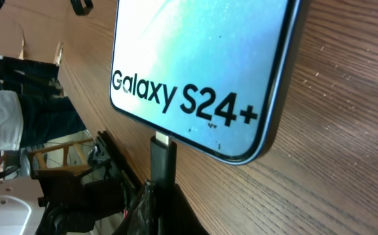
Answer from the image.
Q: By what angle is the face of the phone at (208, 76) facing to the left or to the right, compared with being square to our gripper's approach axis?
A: to the left by 41 deg
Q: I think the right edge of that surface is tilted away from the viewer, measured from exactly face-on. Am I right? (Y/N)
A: N
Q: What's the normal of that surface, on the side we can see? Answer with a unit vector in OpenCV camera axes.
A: x=-0.55, y=0.07, z=-0.83
